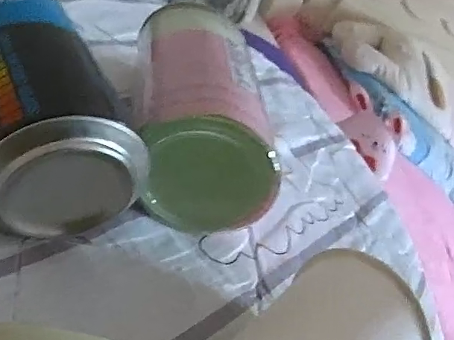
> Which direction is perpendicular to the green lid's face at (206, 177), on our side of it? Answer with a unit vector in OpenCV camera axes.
(0.08, 0.57, -0.82)
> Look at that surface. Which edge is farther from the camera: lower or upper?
The lower edge
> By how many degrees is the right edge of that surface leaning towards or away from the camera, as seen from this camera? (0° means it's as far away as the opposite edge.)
3 degrees away from the camera
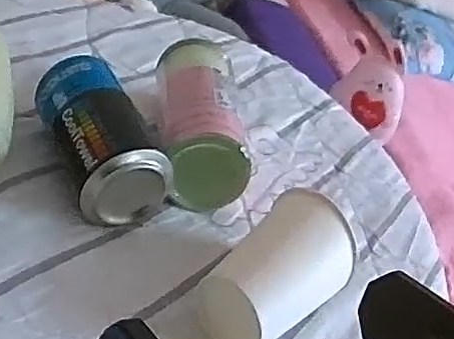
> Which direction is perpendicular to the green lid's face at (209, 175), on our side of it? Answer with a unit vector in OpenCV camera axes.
(0.14, 0.56, -0.82)
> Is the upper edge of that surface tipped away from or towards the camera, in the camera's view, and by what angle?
35 degrees towards the camera
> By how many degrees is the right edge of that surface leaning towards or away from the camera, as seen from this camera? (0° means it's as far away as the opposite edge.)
8 degrees away from the camera
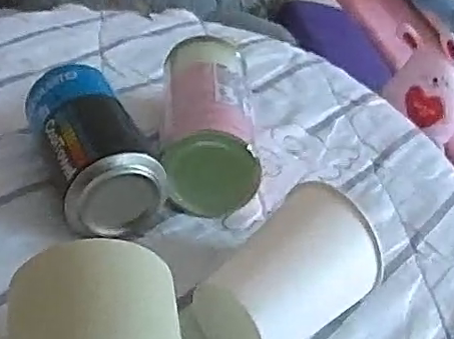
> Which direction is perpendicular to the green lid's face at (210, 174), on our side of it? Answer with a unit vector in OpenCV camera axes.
(0.06, 0.54, -0.84)
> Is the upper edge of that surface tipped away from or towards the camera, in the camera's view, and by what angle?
33 degrees towards the camera
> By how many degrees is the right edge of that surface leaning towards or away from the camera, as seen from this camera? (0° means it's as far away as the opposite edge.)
3 degrees away from the camera
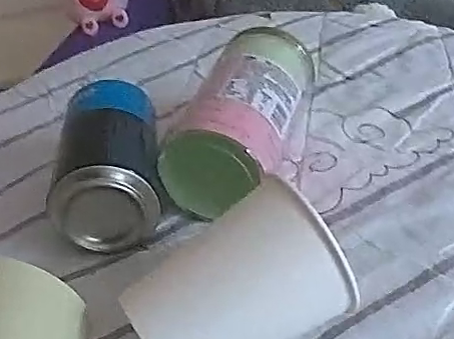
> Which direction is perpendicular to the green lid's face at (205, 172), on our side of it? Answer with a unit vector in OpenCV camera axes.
(-0.33, 0.52, -0.79)
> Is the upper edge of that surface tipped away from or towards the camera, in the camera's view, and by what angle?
34 degrees towards the camera
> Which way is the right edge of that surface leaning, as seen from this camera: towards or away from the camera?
Towards the camera
